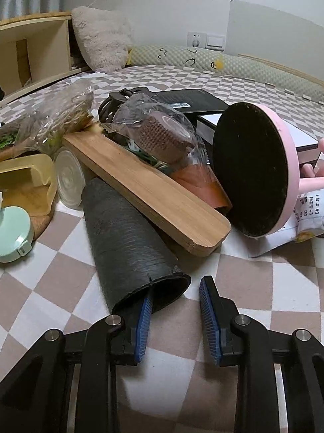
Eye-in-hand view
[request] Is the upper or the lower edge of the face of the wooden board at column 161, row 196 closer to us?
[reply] The lower edge.
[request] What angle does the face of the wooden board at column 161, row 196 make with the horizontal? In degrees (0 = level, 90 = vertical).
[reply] 11°.
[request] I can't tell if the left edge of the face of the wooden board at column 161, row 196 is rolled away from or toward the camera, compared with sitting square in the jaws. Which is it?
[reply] Toward the camera.
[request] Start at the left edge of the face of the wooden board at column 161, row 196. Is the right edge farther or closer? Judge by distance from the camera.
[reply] Farther.
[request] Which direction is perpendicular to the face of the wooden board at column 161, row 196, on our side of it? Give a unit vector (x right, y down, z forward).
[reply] (0.15, -0.68, -0.71)
